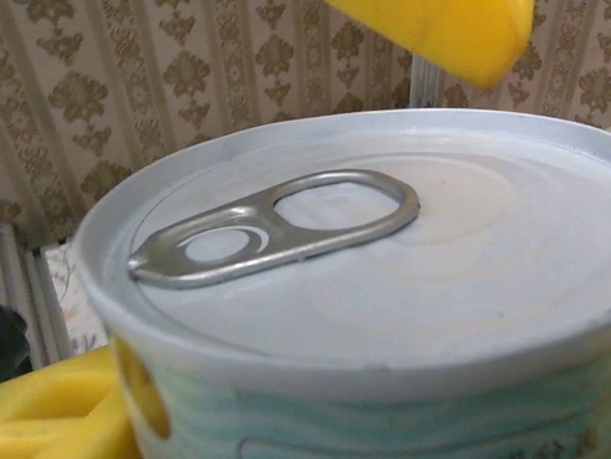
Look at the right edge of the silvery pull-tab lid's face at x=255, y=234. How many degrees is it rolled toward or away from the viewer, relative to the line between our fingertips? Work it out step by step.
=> Normal (right, down, forward): [-0.10, -0.85, -0.51]
Line between the fingertips: [0.98, 0.00, -0.19]
Result: 0 deg.
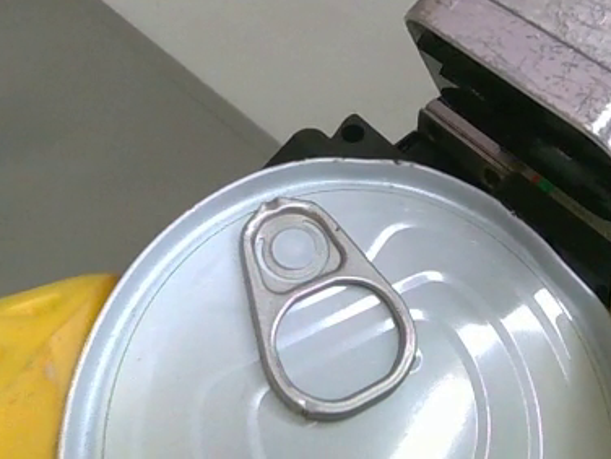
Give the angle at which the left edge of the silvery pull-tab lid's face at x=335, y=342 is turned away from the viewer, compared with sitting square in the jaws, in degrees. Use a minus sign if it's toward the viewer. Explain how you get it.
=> Normal (right, down, forward): [0.08, -0.36, -0.93]
Line between the fingertips: [1.00, 0.00, -0.09]
Result: -10
